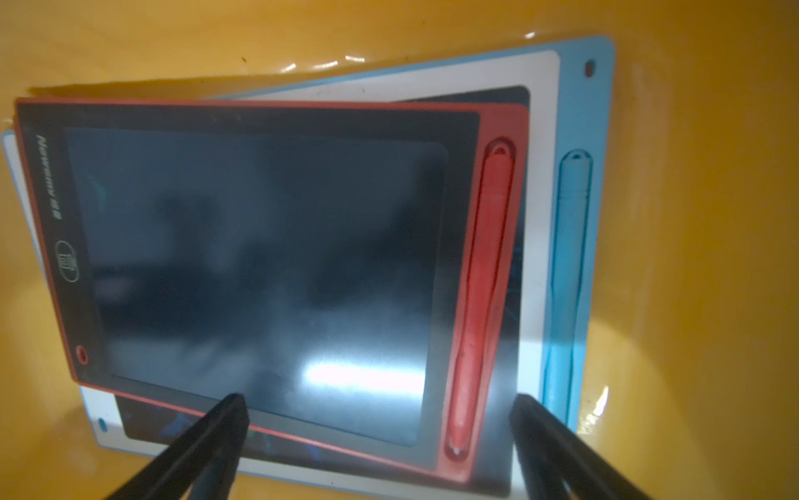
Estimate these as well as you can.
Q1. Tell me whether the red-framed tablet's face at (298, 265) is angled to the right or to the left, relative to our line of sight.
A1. to the left

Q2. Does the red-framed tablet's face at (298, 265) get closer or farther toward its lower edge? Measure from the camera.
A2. farther

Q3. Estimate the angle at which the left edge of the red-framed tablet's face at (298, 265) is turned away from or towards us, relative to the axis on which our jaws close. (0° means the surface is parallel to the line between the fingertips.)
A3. 10° away from us

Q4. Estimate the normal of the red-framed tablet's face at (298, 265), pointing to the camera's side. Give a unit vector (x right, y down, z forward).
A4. x=-0.12, y=0.19, z=-0.97

